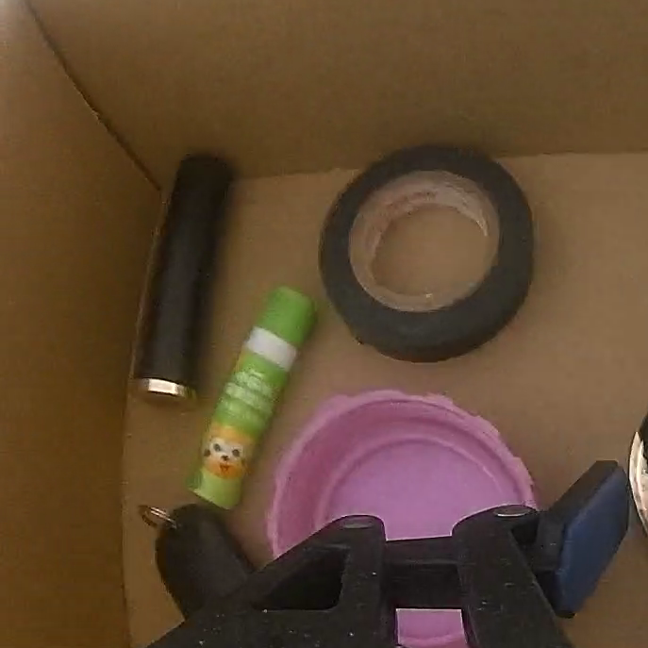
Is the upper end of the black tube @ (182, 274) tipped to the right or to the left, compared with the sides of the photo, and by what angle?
11 degrees right.
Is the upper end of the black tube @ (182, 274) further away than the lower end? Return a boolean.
True
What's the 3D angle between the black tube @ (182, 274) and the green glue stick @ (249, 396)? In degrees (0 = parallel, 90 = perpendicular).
23 degrees.
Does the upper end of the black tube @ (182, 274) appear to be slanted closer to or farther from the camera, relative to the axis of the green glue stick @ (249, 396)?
Farther.
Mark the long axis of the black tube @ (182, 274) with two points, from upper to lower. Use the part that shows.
(212, 153) and (164, 398)
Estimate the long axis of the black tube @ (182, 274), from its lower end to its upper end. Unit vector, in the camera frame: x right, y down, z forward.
x=0.11, y=-0.94, z=0.34
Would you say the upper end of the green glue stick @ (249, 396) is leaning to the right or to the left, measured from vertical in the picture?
Right.
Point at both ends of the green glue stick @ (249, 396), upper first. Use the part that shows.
(299, 291) and (207, 504)
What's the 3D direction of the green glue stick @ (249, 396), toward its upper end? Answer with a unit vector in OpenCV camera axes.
x=0.46, y=-0.87, z=0.16
